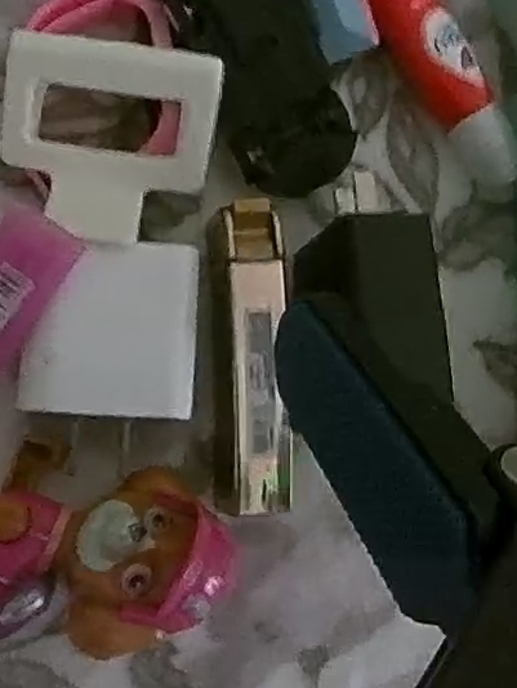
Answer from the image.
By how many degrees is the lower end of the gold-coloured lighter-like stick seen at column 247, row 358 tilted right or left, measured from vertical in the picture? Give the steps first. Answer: Ends: lower column 245, row 516; upper column 240, row 199
Result: Right by 1 degree.
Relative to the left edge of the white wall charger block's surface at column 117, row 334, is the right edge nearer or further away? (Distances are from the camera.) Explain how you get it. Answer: Normal (right, down, forward): x=0.32, y=-0.07, z=-0.94
Result: Further away.
